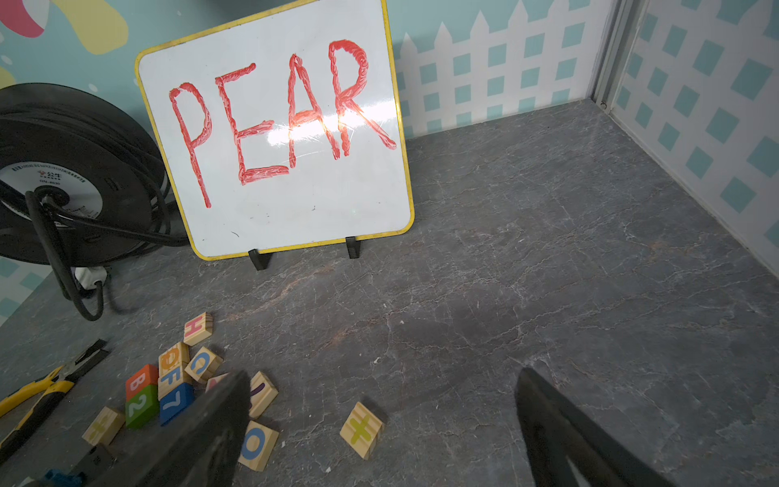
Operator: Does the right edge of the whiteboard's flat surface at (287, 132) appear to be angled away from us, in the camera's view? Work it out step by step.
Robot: Normal (right, down, forward): [-0.12, 0.29, -0.95]
Result: No.
